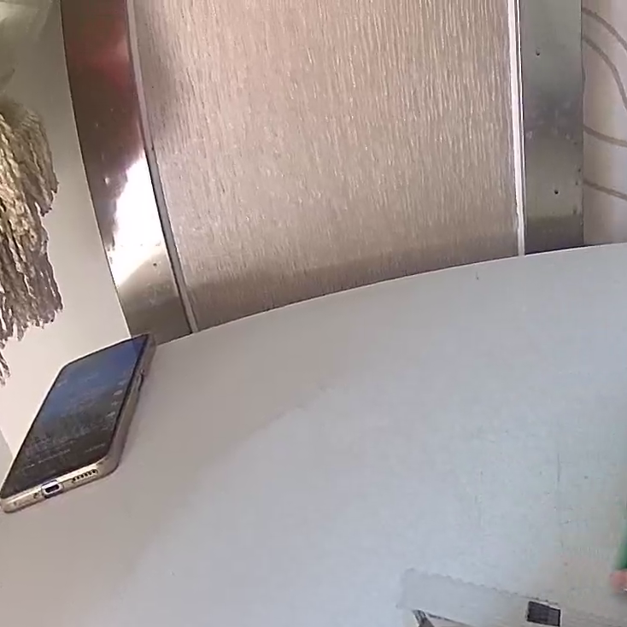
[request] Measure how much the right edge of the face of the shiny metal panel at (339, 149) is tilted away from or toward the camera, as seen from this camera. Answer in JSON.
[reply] {"direction": "away", "degrees": 3}
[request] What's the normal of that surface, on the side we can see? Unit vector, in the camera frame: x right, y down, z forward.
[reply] [0.03, 0.34, -0.94]
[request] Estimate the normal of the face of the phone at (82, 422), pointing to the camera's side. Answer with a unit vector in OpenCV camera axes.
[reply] [-0.20, -0.91, -0.36]
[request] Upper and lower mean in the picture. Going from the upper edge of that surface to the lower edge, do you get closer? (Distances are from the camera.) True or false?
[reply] True
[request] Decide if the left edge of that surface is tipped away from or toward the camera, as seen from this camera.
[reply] Away
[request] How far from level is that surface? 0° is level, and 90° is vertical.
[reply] 1 degree
